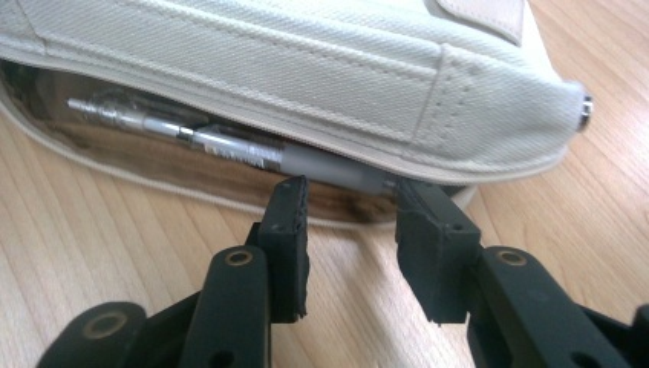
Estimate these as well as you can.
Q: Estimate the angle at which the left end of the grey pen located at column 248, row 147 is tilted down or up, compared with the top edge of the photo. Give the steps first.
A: Ends: left column 68, row 100; right column 392, row 185
Result: 15° up.
